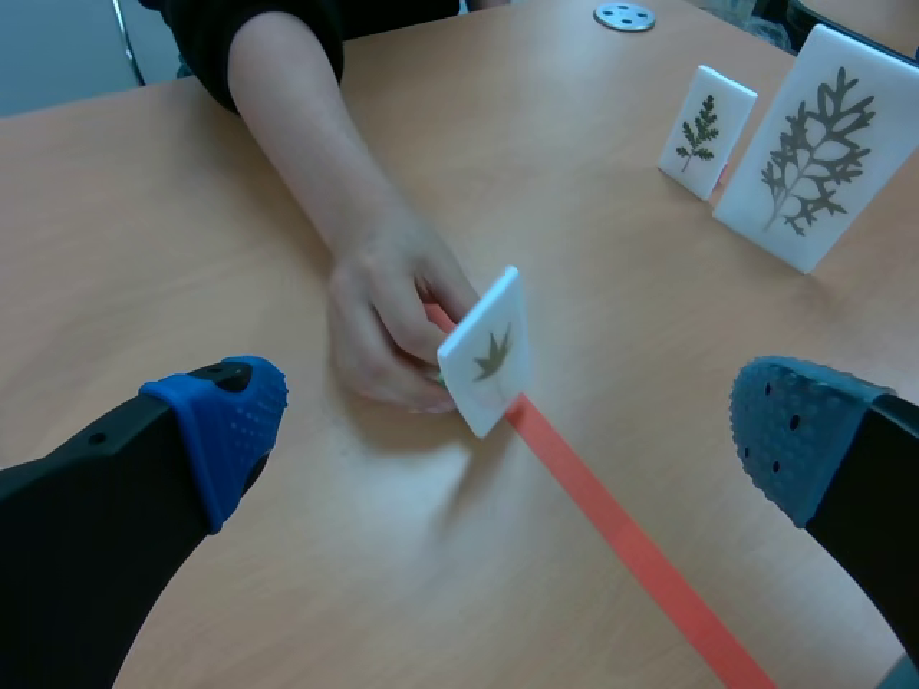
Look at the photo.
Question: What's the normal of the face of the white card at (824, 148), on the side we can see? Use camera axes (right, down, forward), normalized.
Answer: [-0.75, 0.51, -0.43]

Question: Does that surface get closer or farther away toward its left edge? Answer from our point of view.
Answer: Farther away.

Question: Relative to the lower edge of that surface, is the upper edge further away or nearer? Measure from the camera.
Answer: Nearer.

